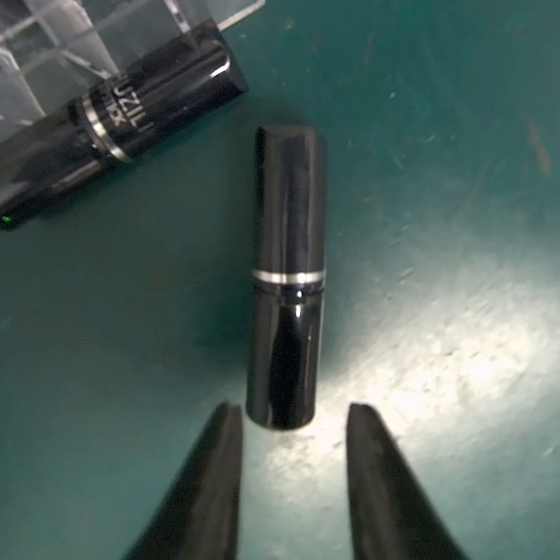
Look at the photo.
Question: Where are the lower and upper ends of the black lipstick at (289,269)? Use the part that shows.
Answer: (283,429) and (295,125)

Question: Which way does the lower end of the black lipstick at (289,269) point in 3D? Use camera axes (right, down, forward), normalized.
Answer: [-0.04, 0.97, 0.24]

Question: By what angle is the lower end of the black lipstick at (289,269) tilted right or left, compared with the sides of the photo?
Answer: left by 2°

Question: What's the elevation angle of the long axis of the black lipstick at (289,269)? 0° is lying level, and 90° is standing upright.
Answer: 0°

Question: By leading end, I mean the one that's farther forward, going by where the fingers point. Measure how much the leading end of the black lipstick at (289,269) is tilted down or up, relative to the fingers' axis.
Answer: up by 66°

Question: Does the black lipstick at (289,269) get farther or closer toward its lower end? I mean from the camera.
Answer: farther

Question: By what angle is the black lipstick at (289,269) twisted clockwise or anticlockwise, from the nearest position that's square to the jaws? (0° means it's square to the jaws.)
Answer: clockwise by 3°

